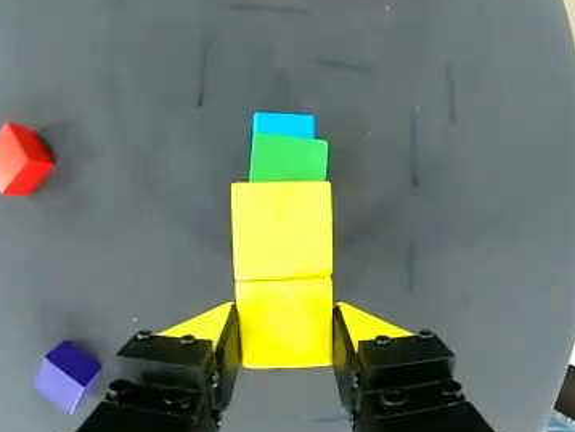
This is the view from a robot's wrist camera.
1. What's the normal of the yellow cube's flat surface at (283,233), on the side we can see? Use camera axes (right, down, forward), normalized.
(0.05, 0.01, -1.00)
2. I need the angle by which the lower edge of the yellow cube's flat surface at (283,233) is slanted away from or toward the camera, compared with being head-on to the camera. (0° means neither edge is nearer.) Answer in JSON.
{"direction": "away", "degrees": 4}
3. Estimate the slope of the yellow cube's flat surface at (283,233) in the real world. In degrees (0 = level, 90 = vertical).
4 degrees
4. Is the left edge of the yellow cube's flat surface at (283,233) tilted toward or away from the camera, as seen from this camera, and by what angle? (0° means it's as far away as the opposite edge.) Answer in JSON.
{"direction": "toward", "degrees": 2}
